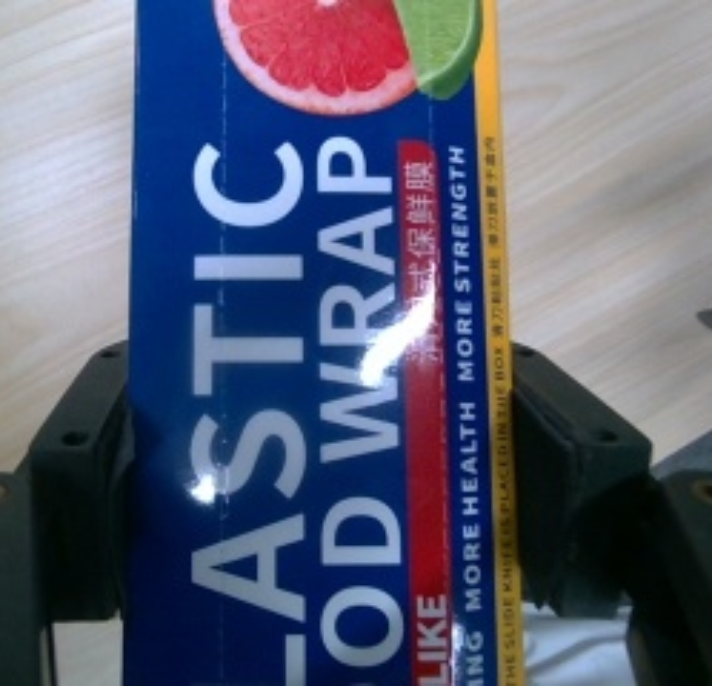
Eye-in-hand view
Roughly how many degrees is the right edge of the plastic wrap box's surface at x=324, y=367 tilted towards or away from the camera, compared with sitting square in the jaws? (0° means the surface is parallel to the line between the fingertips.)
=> 1 degree away.
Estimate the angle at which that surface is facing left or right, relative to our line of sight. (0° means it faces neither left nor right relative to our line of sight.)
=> 8 degrees right.
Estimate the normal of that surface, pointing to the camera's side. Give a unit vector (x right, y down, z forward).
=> (0.19, -0.11, -0.98)
